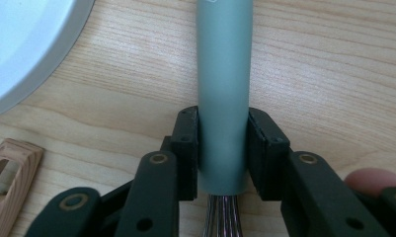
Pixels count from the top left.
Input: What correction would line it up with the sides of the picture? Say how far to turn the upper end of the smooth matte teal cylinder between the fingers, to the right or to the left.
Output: Turn it to the left by 1 degree
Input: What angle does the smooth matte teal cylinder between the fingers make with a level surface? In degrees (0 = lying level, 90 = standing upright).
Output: 4 degrees
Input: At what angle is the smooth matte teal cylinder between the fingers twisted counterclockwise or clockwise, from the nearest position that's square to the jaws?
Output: 0 degrees
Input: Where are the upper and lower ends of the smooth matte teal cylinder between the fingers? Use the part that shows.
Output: (225,0) and (221,194)
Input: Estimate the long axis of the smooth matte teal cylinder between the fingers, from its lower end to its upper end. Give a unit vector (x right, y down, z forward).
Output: (0.01, -0.99, -0.12)
